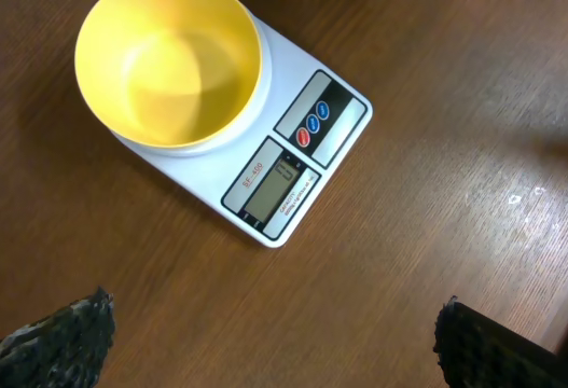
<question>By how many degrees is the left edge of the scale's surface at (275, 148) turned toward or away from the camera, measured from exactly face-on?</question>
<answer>toward the camera by 7 degrees</answer>
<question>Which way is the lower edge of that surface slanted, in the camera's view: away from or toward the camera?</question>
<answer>toward the camera</answer>
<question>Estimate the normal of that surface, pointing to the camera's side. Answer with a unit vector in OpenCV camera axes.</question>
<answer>[0.15, -0.07, -0.99]</answer>
